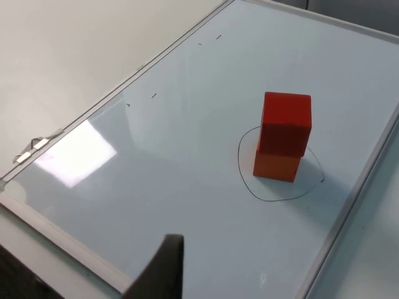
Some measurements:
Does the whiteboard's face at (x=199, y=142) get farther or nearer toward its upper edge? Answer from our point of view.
Farther.
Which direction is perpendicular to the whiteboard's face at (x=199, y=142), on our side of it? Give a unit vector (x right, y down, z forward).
x=-0.05, y=-0.67, z=-0.74
